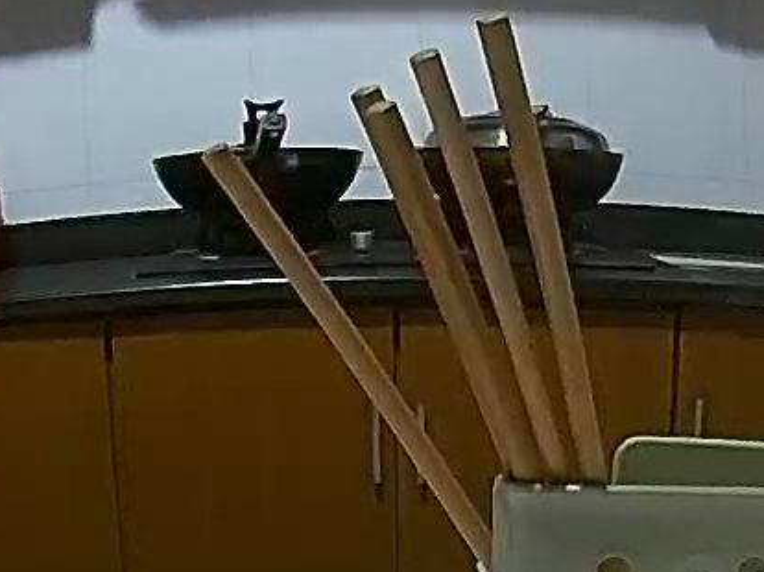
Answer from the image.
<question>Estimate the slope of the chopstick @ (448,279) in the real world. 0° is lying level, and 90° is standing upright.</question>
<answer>63 degrees</answer>
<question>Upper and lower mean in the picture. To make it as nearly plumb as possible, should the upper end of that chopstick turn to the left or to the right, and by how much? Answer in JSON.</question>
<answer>{"turn": "right", "degrees": 21}</answer>
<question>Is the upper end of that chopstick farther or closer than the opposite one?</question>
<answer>Closer</answer>
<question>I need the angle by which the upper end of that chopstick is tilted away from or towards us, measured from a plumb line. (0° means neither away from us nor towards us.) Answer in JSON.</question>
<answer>{"direction": "towards", "degrees": 19}</answer>
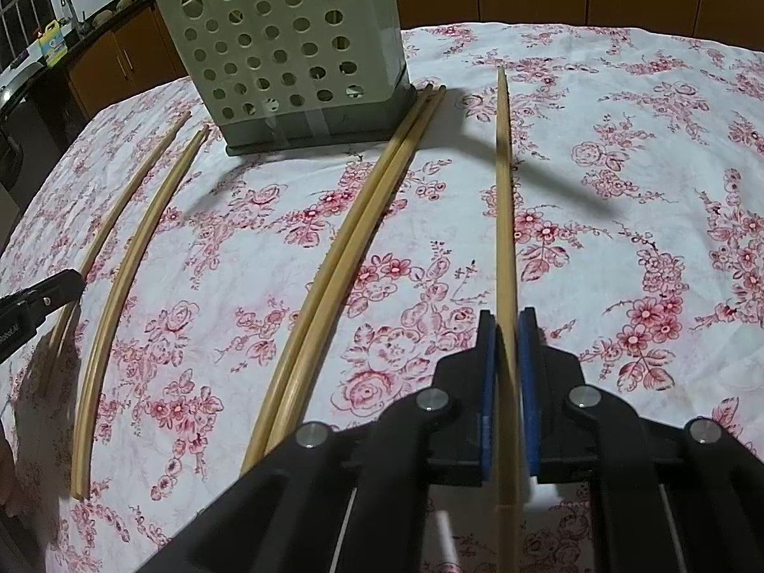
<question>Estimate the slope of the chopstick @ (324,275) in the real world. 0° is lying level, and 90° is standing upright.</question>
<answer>1 degree</answer>
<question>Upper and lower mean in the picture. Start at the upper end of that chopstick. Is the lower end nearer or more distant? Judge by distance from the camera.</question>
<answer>Nearer</answer>
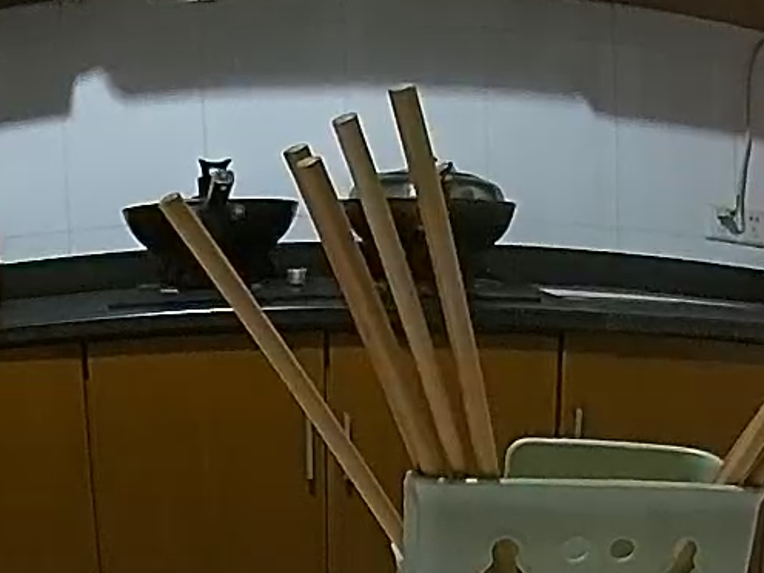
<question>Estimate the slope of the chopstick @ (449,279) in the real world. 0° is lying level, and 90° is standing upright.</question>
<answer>63 degrees</answer>
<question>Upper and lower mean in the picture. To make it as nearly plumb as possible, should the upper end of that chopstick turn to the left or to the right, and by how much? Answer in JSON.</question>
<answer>{"turn": "right", "degrees": 13}</answer>
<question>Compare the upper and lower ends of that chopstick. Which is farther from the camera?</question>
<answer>The lower end</answer>
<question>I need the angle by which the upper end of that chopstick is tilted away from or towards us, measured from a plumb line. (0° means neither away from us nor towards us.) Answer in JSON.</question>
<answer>{"direction": "towards", "degrees": 24}</answer>
